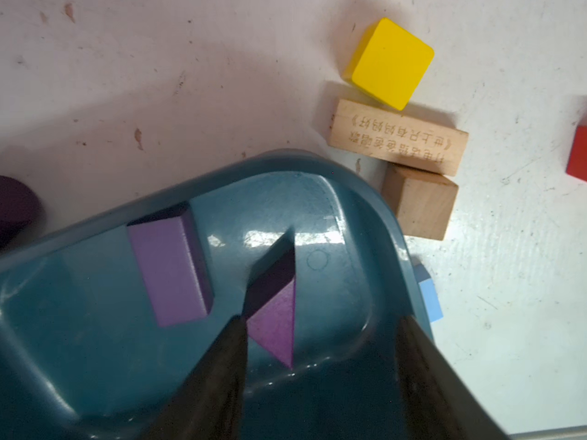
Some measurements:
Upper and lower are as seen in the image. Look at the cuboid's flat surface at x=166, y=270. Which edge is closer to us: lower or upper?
upper
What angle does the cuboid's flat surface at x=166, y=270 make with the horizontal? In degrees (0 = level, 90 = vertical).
2°
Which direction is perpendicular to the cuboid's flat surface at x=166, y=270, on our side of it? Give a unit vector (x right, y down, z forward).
x=0.04, y=0.44, z=-0.90
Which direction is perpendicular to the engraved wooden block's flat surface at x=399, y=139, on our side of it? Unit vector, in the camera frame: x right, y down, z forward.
x=0.01, y=0.45, z=-0.89
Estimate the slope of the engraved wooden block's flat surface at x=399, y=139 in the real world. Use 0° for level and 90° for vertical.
1°
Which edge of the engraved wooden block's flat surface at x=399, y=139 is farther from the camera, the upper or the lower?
lower
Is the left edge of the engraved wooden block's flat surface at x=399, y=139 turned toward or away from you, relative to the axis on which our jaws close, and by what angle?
toward by 5°
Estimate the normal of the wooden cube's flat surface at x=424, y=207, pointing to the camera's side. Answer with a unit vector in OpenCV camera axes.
x=-0.02, y=0.43, z=-0.90
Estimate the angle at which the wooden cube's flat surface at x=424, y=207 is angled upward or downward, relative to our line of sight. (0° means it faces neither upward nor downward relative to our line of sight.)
down by 24°
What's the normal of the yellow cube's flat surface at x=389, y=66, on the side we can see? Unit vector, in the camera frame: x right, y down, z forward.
x=0.01, y=0.44, z=-0.90
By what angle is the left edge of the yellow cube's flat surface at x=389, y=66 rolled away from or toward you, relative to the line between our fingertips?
toward by 5°
